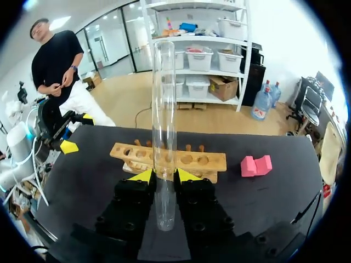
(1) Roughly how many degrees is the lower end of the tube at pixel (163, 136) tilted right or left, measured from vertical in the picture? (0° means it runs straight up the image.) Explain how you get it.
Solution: Ends: lower (165, 230); upper (164, 40)
Result: 0 degrees.
